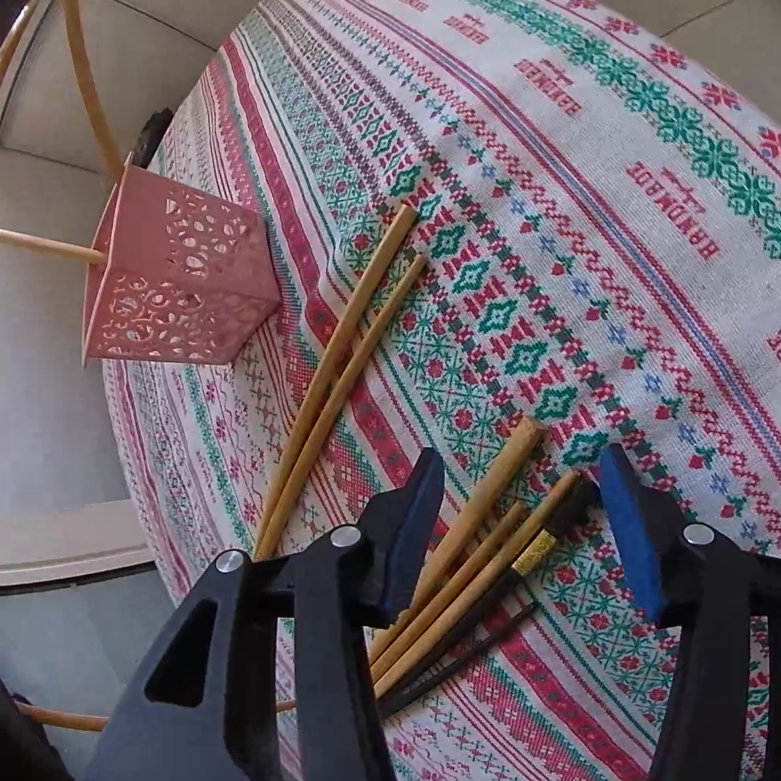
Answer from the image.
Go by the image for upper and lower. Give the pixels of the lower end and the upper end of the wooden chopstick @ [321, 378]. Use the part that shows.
[255, 558] and [413, 208]
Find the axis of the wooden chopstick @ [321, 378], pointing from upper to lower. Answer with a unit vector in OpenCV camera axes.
[-0.45, 0.80, 0.39]
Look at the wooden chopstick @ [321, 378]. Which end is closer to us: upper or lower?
upper
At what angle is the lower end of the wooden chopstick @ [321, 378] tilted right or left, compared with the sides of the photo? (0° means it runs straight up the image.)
left by 24°
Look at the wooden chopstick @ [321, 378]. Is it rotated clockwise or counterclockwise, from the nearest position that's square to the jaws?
clockwise
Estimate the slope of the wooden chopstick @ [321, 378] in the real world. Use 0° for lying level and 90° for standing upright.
0°
